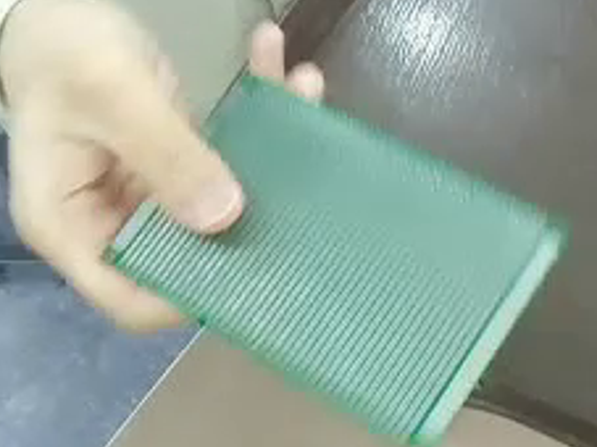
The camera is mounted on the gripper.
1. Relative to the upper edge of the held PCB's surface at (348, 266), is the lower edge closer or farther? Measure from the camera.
closer
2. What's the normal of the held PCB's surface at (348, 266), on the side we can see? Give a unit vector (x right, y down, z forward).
x=-0.16, y=-0.39, z=-0.91
